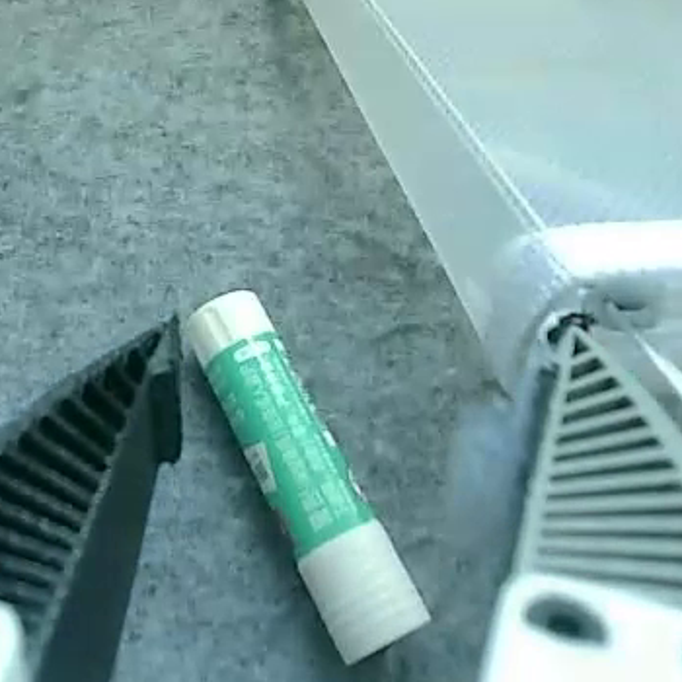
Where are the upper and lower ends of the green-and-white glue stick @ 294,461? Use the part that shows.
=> 214,299 and 385,645
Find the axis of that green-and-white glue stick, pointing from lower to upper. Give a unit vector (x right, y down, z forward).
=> (-0.46, -0.83, 0.31)
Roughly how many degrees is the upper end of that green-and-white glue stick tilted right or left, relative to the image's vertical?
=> 26 deg left
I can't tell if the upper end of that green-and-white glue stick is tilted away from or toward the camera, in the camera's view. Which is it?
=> away
